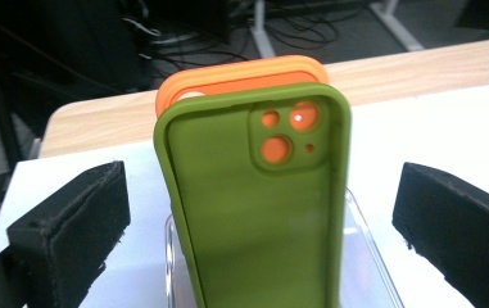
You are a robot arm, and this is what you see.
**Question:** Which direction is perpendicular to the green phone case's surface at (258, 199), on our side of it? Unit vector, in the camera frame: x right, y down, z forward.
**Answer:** (0.16, 0.36, -0.92)

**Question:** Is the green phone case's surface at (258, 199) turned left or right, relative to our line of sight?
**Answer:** Right.

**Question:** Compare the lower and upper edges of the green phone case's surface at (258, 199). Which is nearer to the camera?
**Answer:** The upper edge.

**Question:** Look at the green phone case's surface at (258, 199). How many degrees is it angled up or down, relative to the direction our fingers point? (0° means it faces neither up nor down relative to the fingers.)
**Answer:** Down by 3 deg.

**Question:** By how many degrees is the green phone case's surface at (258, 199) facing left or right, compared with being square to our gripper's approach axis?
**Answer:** Right by 8 deg.

